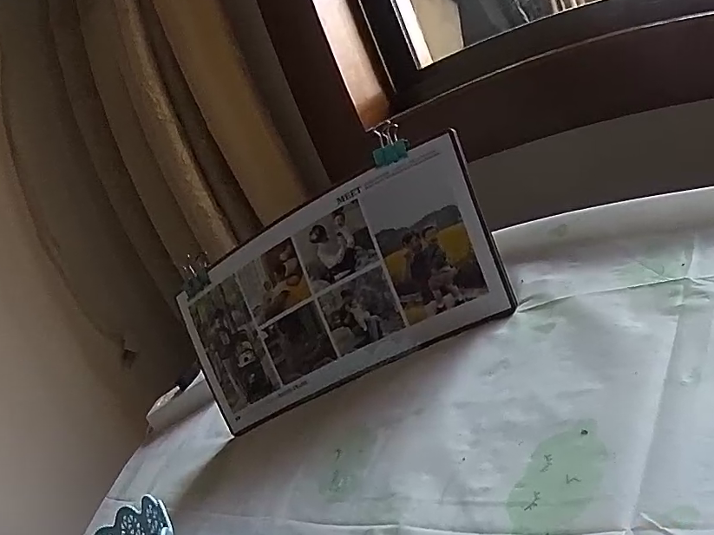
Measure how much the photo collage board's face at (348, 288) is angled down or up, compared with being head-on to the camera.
Down by 8 deg.

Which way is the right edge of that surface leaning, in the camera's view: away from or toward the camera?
Toward the camera.

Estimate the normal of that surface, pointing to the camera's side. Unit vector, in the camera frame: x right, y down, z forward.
(-0.41, 0.09, -0.91)

